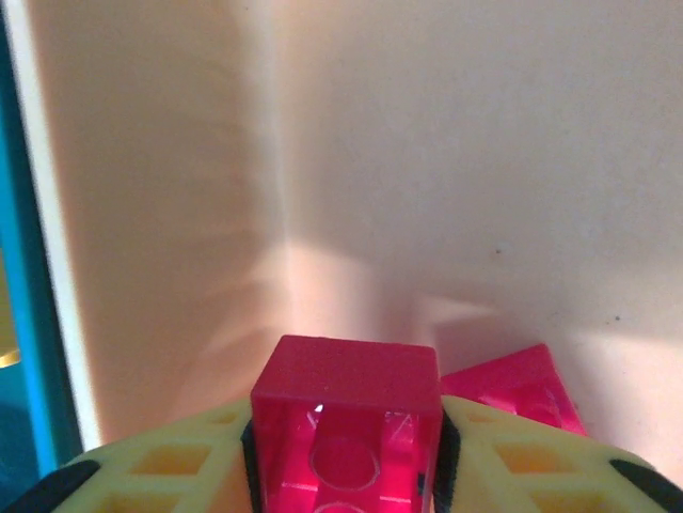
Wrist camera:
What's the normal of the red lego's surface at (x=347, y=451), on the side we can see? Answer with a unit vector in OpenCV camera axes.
[-0.11, 0.30, -0.95]
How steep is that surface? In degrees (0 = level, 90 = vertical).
14 degrees
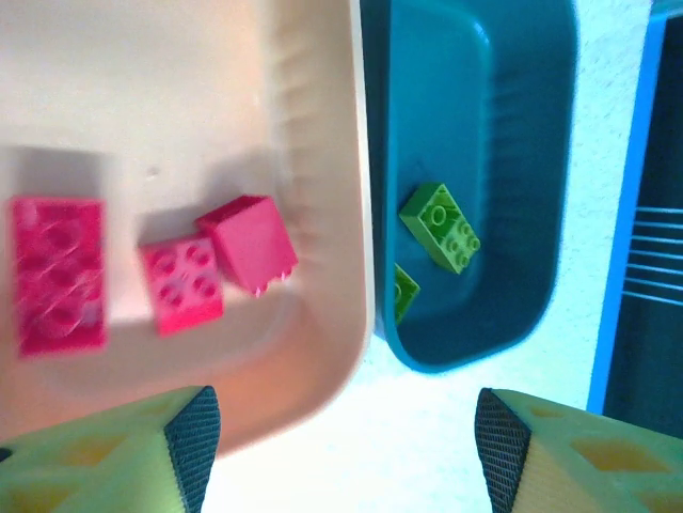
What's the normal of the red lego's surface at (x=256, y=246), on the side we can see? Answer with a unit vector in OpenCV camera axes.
[0.56, 0.16, -0.81]
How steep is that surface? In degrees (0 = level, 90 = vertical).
1 degree
